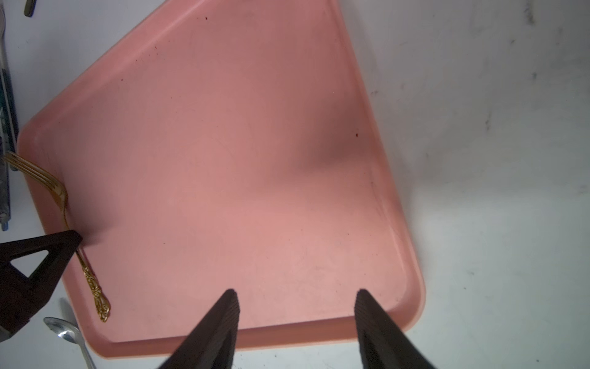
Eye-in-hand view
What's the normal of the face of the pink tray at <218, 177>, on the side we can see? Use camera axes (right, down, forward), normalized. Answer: [-0.29, 0.14, -0.95]
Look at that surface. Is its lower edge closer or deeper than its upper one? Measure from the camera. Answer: deeper
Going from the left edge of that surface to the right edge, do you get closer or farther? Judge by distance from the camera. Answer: closer
